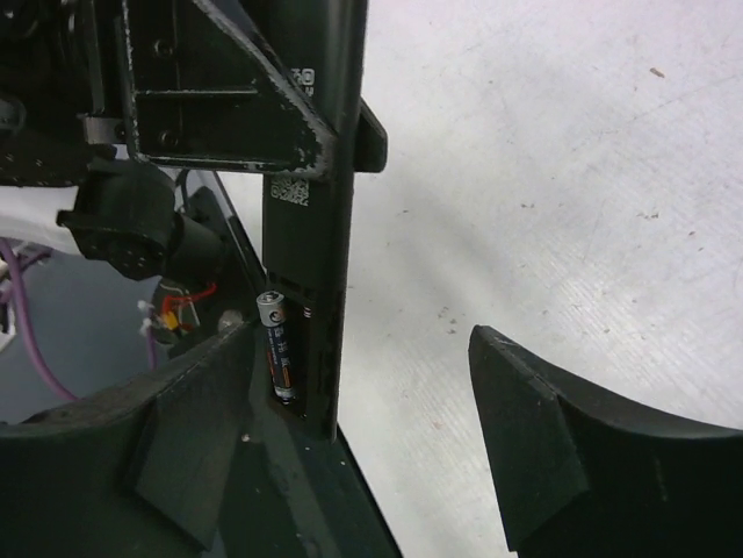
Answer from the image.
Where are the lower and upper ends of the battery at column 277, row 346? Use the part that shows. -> column 286, row 402 and column 268, row 291
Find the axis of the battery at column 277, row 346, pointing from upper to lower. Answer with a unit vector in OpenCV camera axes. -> [0.06, 0.92, 0.38]
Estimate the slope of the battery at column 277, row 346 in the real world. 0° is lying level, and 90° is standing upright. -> 40°.
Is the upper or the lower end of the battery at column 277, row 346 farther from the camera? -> Lower.
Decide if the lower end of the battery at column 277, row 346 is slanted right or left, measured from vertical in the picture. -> Right.
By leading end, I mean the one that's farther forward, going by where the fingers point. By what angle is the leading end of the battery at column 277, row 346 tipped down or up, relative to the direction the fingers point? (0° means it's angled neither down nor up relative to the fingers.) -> Up by 63°.
